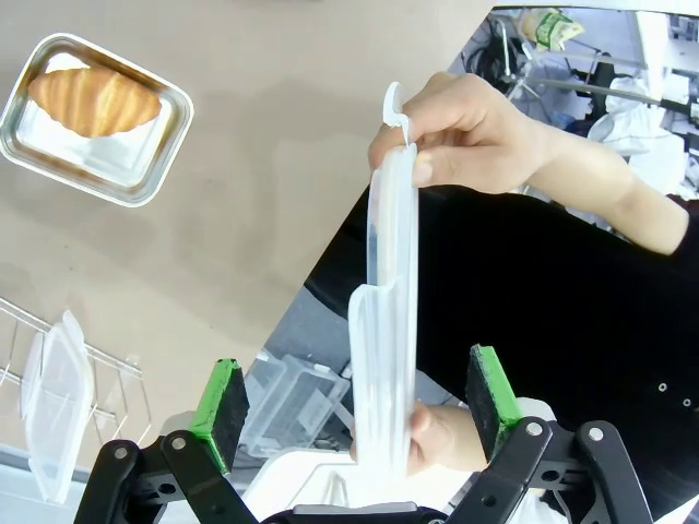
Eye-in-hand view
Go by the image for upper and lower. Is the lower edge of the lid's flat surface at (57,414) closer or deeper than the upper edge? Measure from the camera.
Closer.
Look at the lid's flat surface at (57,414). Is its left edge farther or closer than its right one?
Farther.
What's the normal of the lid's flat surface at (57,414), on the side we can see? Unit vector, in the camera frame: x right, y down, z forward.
x=-0.52, y=-0.38, z=-0.77
